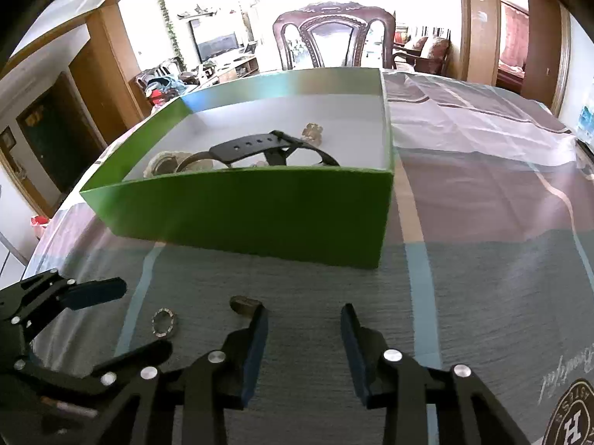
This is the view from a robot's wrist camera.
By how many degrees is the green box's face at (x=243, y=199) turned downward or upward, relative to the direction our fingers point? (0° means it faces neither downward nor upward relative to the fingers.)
43 degrees down
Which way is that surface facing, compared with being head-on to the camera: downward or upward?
down
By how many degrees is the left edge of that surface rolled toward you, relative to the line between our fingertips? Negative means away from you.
-13
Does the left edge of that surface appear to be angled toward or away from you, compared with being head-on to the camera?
away
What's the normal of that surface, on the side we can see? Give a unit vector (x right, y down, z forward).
[-0.24, 0.75, -0.61]
